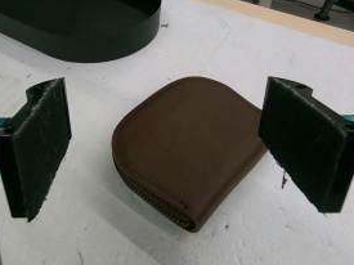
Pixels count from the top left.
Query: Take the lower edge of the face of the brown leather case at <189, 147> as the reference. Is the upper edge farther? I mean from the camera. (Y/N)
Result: Y
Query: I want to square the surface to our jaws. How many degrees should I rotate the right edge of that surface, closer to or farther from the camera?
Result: 0°
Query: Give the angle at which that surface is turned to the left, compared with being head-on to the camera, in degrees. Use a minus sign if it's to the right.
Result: -9
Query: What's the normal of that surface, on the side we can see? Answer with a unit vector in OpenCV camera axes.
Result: x=0.09, y=-0.62, z=-0.78
